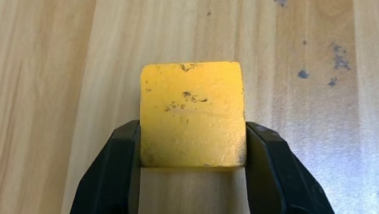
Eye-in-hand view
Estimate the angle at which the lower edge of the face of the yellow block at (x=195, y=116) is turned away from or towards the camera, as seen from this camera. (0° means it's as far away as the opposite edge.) 11° towards.
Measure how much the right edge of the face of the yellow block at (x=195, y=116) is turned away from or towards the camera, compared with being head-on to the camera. 1° towards.
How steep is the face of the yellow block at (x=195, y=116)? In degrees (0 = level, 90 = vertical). 6°.
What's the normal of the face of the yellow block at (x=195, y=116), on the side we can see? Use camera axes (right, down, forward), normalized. [-0.04, -0.23, -0.97]
